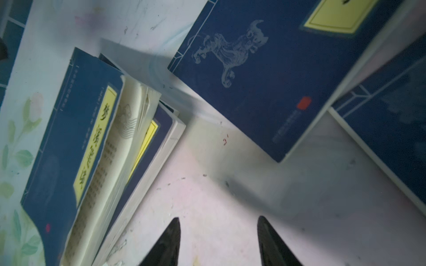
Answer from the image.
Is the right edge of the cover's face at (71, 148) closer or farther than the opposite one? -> closer
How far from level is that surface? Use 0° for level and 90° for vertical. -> 6°
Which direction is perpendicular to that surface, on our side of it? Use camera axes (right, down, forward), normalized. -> (-0.42, -0.08, -0.90)
